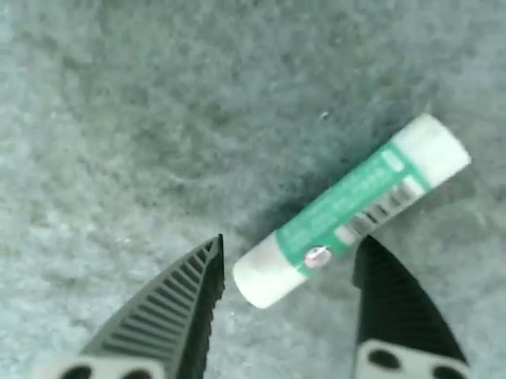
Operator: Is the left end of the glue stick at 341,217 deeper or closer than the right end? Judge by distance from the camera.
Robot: Deeper.
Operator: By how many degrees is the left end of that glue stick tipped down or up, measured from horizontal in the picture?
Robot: Down by 37°.
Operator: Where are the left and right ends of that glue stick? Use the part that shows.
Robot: 242,294 and 451,133
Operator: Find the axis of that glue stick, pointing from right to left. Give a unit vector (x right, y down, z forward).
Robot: x=-0.72, y=0.63, z=0.29
